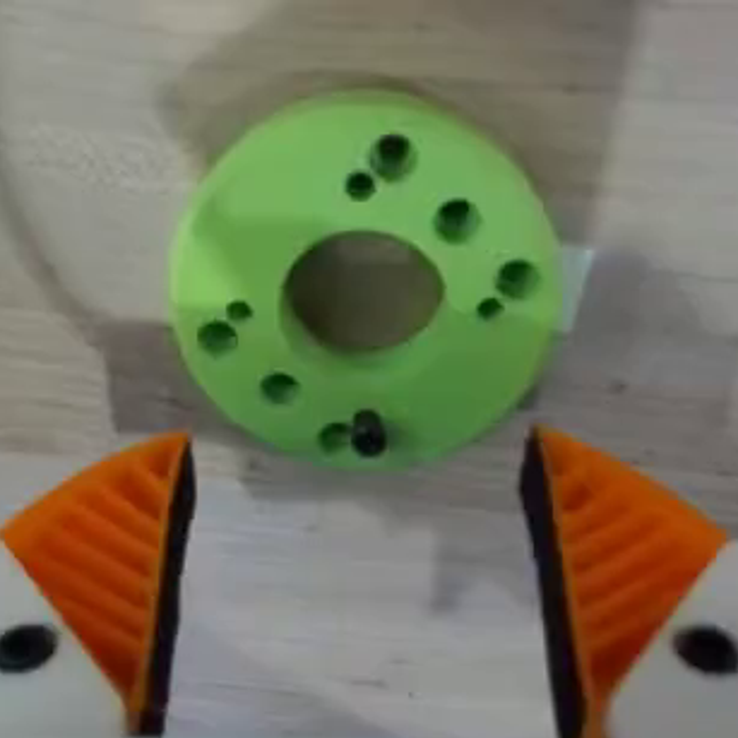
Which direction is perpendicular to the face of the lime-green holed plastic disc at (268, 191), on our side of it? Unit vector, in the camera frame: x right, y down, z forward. (-0.02, 0.45, -0.89)
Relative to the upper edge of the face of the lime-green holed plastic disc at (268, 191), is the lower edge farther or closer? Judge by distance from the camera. farther
